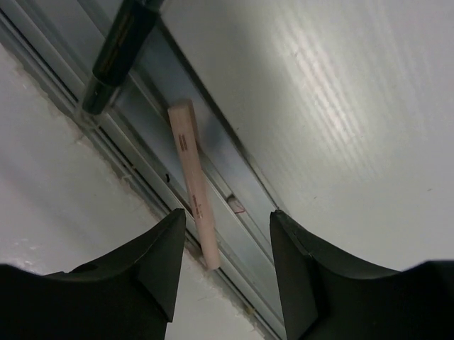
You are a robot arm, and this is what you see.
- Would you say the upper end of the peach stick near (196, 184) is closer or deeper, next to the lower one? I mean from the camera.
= Closer
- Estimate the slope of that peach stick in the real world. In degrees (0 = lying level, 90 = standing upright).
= 1 degree
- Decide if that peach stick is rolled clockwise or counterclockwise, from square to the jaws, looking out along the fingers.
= Counterclockwise
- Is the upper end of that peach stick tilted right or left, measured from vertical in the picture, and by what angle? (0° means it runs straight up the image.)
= 13 degrees left
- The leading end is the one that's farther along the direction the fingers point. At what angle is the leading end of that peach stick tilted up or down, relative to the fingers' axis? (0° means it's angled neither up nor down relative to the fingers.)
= 67 degrees up
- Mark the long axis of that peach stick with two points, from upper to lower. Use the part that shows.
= (176, 101) and (215, 268)
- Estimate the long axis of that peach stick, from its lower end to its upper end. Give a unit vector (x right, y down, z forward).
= (-0.16, -0.89, -0.42)
